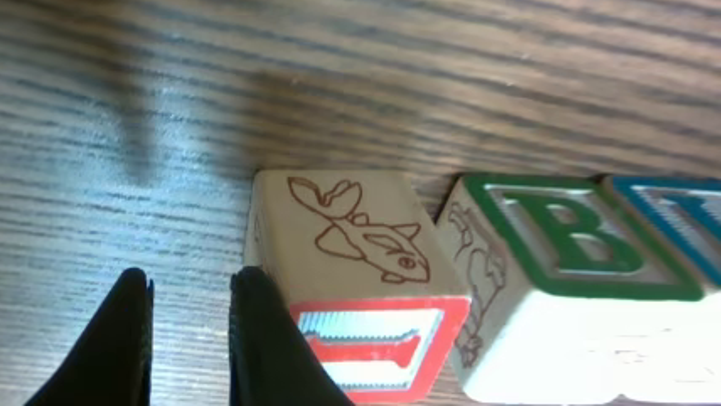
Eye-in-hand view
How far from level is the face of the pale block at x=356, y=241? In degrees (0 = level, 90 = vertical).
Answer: 90°
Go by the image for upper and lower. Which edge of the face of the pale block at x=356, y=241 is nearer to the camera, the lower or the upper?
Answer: the lower edge
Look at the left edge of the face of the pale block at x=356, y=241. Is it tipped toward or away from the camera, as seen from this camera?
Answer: toward
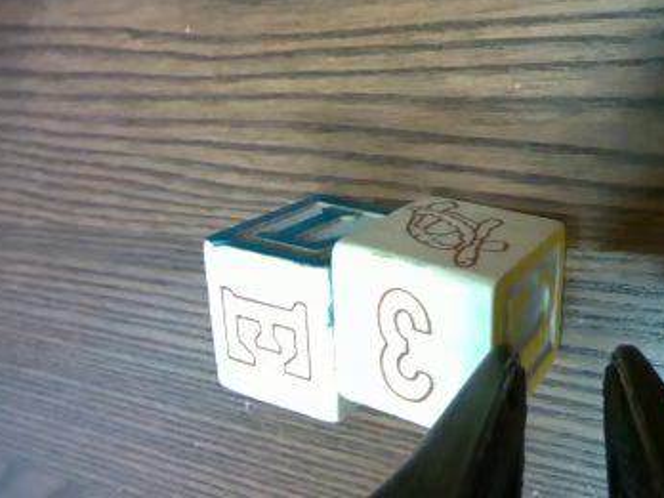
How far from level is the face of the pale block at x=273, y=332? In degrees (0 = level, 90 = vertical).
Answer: 1°
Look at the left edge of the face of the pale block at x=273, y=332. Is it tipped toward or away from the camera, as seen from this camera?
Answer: away
